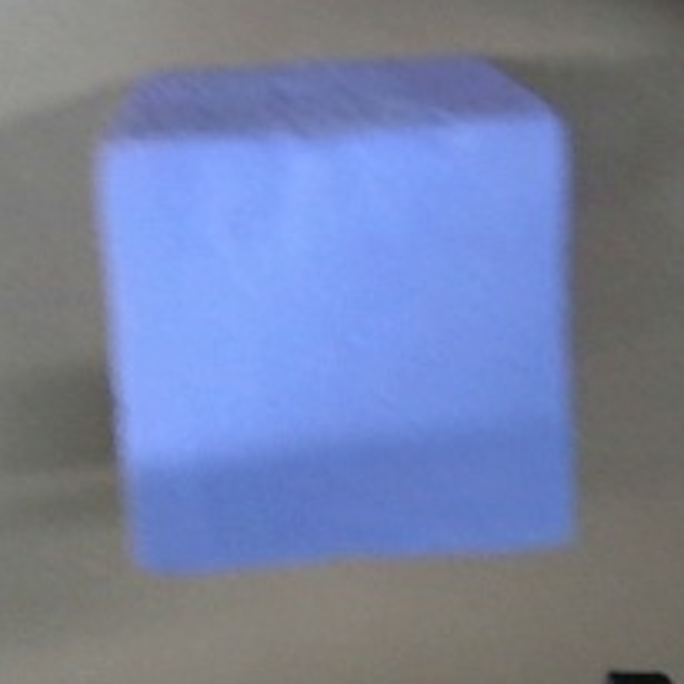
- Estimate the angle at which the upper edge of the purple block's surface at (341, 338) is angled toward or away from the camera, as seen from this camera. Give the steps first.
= Normal (right, down, forward): x=0.06, y=0.28, z=-0.96
Result: 16° toward.
